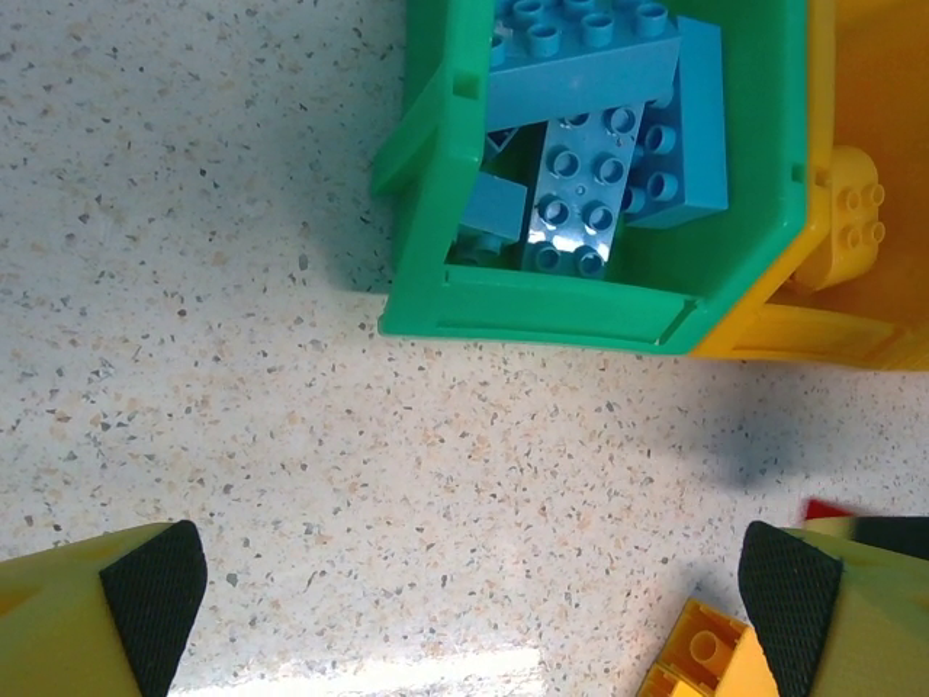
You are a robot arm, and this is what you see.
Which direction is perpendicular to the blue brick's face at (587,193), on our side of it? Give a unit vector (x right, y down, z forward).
(0.12, 0.36, -0.92)
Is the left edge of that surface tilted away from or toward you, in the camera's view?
toward
